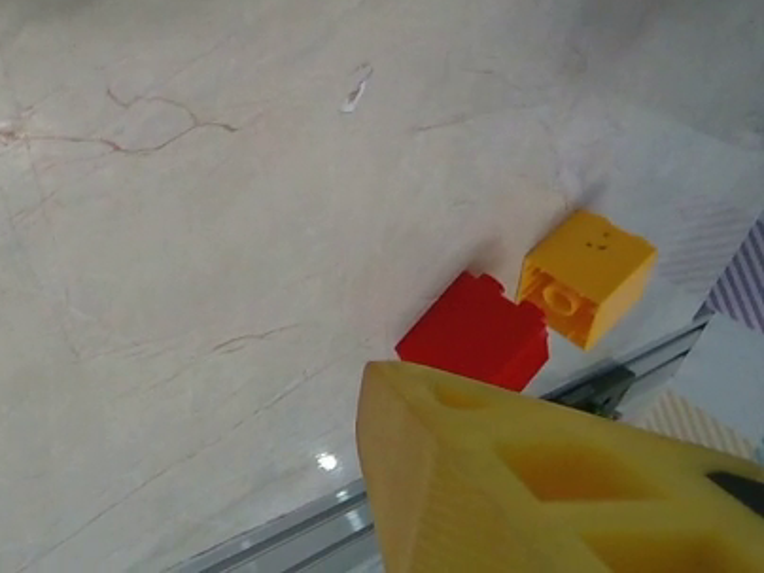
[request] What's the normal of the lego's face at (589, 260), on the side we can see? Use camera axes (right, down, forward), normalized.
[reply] (0.09, -0.56, -0.82)
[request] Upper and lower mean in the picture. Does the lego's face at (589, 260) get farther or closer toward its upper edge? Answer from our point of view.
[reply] Farther
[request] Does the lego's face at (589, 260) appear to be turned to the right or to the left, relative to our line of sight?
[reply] Right
